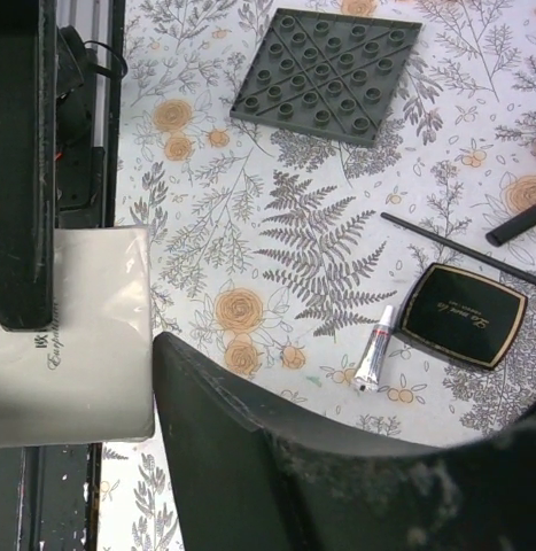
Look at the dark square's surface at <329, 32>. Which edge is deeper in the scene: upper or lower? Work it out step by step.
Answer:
Normal (right, down, forward): x=0.06, y=-0.31, z=-0.95
Result: Upper.
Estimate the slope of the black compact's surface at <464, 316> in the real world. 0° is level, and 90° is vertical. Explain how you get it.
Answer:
Normal (right, down, forward): x=0.05, y=-0.33, z=-0.94
Up: x=0.06, y=-0.33, z=-0.94
Result: 1 degree.
